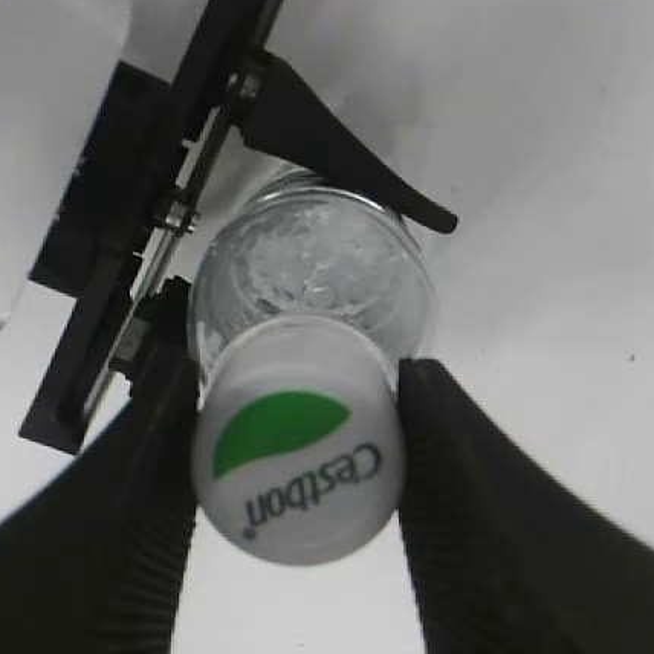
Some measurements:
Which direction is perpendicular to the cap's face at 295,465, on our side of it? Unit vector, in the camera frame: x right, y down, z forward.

x=0.07, y=0.23, z=-0.97

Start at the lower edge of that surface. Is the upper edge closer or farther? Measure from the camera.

Closer.

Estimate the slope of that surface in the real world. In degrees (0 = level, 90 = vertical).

9°.

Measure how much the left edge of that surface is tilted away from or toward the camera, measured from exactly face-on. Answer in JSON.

{"direction": "toward", "degrees": 2}

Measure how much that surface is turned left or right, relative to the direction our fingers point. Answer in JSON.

{"direction": "right", "degrees": 1}

